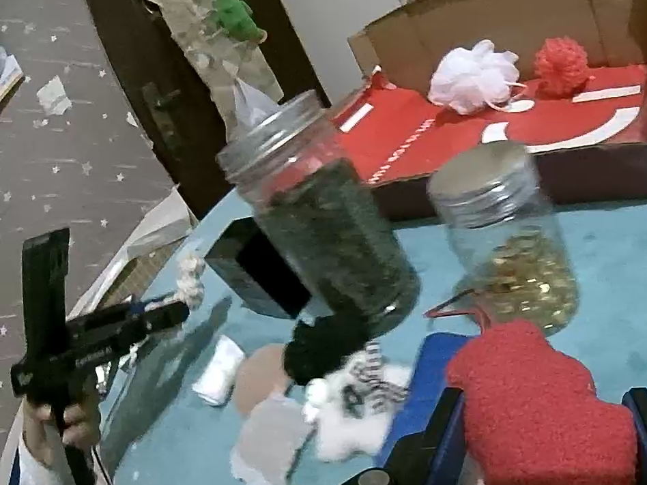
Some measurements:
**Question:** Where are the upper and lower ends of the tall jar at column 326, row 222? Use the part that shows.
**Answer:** column 258, row 121 and column 402, row 319

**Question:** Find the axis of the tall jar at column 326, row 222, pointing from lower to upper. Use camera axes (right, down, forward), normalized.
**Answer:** (-0.59, -0.72, -0.37)

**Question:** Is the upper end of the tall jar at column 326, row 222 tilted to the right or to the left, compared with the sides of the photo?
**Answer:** Left

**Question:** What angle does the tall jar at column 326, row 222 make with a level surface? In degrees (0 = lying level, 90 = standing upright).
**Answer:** 88°

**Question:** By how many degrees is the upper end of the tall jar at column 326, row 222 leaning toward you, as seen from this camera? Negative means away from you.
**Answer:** 22

